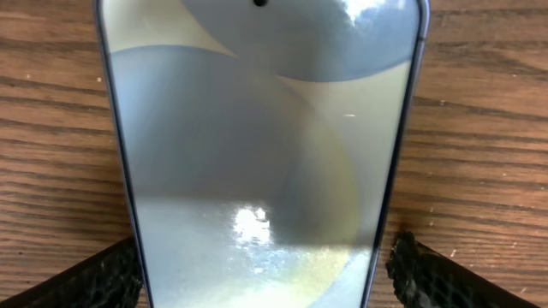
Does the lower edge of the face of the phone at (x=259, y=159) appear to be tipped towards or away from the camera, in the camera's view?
Away
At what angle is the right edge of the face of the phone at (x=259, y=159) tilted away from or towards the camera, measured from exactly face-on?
Towards by 2°
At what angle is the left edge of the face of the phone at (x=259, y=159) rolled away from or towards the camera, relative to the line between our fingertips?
Towards by 1°
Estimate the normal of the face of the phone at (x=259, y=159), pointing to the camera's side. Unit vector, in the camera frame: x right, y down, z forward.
[0.01, 0.35, -0.94]
